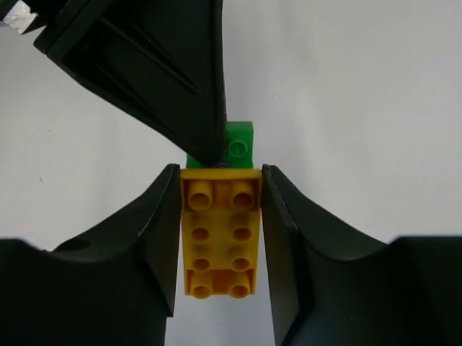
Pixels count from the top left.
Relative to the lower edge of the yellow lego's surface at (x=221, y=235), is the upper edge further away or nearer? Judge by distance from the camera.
Nearer

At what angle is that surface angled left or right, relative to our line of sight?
3° right

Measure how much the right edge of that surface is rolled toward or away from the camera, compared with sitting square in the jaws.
2° away from the camera

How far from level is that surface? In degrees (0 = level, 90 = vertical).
51°

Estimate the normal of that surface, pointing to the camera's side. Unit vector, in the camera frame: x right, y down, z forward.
x=0.06, y=0.49, z=-0.87

